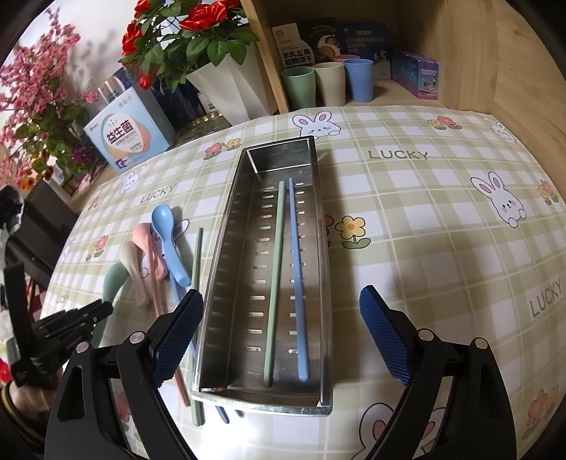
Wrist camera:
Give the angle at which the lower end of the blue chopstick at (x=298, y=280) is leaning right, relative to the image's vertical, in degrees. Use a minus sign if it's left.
4
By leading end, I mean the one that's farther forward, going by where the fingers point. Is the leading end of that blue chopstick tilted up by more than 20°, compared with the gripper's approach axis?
Yep.
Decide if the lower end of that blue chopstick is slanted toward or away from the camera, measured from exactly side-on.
Toward.
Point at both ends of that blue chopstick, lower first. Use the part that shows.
(x=303, y=381) and (x=290, y=177)
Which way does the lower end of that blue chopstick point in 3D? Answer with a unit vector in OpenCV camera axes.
x=0.03, y=0.79, z=-0.61
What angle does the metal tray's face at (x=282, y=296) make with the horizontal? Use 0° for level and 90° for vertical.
0°.
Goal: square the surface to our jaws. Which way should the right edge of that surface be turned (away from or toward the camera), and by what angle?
Turn it 15° away from the camera.
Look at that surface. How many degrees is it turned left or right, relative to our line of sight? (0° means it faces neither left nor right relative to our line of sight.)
15° left.
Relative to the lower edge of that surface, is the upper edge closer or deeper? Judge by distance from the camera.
Deeper.
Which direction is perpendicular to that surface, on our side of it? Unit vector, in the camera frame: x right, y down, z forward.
x=-0.24, y=-0.59, z=-0.77
